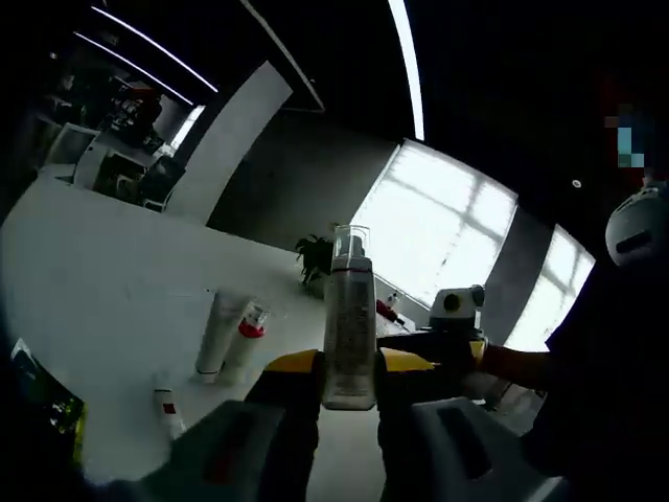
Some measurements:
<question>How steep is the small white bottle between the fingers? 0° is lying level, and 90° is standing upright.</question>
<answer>43°</answer>
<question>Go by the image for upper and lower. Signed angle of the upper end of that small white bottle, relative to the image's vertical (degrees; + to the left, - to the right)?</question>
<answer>0</answer>
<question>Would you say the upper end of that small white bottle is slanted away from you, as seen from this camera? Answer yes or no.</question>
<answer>Yes</answer>
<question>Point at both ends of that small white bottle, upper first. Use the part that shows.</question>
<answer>(350, 226) and (351, 409)</answer>
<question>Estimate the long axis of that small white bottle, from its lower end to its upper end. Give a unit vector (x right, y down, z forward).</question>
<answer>x=0.02, y=-0.83, z=0.55</answer>
